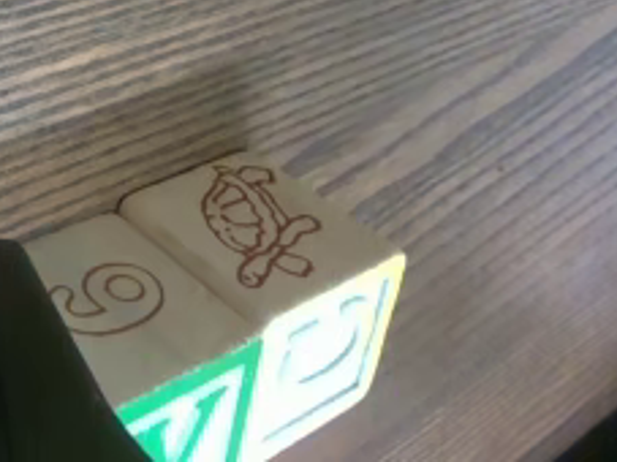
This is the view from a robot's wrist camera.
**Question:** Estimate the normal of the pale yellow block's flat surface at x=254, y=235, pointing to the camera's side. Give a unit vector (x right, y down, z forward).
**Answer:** [0.19, -0.78, -0.59]

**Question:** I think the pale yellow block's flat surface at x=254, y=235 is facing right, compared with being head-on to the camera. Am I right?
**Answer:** Yes.

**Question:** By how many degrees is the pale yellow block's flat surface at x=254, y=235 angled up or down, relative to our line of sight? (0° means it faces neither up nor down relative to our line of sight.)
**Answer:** Up by 52°.

